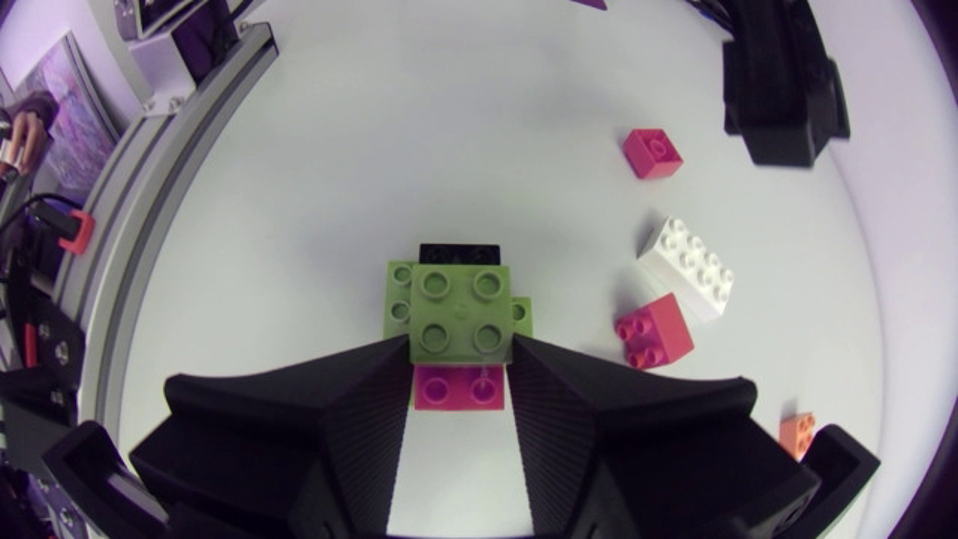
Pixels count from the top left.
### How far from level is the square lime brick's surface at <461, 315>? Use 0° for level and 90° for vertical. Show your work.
Normal (right, down, forward): (0.07, -0.28, -0.96)
Up: (0.13, -0.36, -0.92)
Result: 6 deg

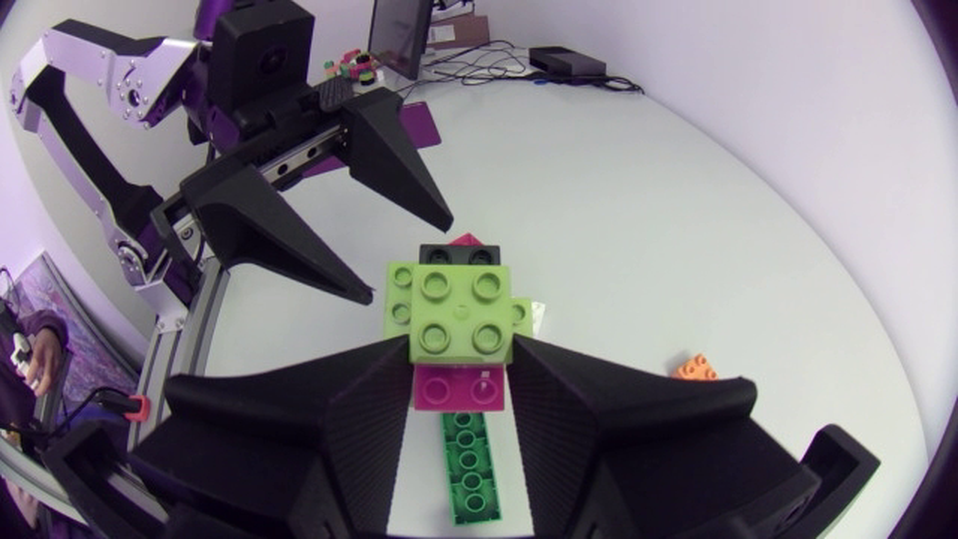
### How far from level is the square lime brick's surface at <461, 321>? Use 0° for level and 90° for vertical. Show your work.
Normal (right, down, forward): (0.02, -0.37, -0.93)
Up: (-0.07, -0.67, -0.74)
Result: 21 deg

